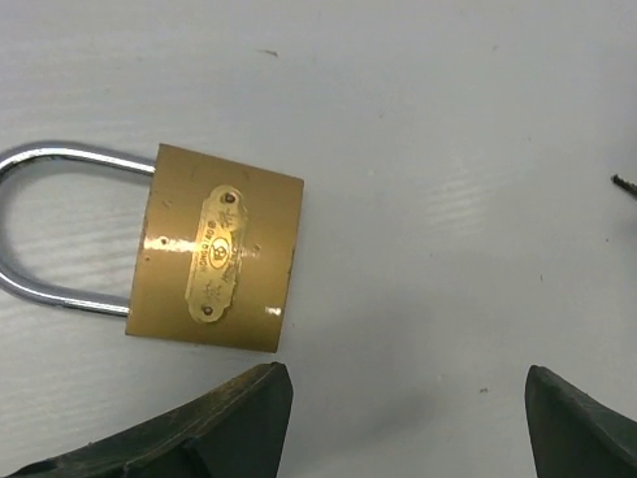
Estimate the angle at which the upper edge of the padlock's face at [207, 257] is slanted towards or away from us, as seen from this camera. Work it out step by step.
Normal (right, down, forward): [0.24, -0.14, -0.96]
Result: 6° away

